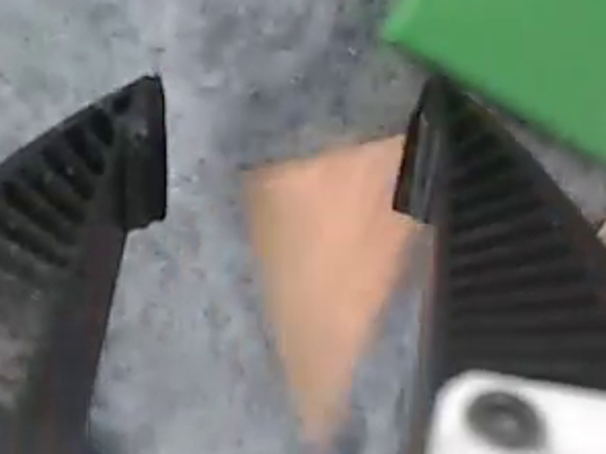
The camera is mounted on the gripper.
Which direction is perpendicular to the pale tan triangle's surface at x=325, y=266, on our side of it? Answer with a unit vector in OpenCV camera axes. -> [-0.03, 0.43, -0.90]
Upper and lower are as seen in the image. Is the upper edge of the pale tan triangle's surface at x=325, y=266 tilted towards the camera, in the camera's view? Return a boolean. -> True
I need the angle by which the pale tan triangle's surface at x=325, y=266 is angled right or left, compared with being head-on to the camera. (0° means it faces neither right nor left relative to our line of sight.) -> Left by 1 degree.
